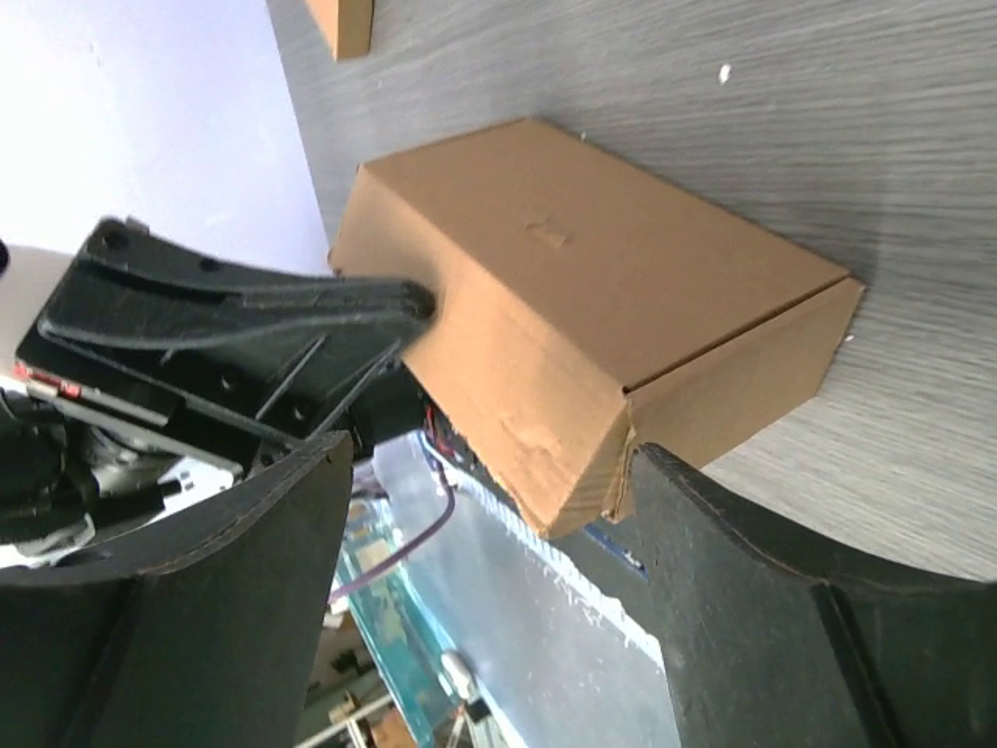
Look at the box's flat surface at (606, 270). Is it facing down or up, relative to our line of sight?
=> up
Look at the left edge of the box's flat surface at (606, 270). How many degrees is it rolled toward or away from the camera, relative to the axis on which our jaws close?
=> away by 3 degrees
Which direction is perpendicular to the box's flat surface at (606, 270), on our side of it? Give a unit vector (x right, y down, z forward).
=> x=-0.05, y=-0.74, z=-0.67
